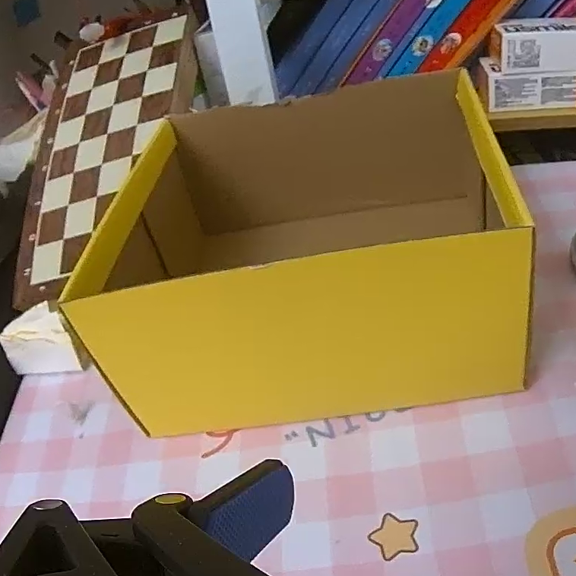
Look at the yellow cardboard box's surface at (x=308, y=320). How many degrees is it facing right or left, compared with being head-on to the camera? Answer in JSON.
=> {"direction": "left", "degrees": 5}
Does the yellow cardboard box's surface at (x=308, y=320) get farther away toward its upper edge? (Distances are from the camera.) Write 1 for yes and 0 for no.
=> 0
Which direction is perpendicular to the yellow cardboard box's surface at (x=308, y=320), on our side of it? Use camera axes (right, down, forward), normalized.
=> x=-0.09, y=0.63, z=-0.77
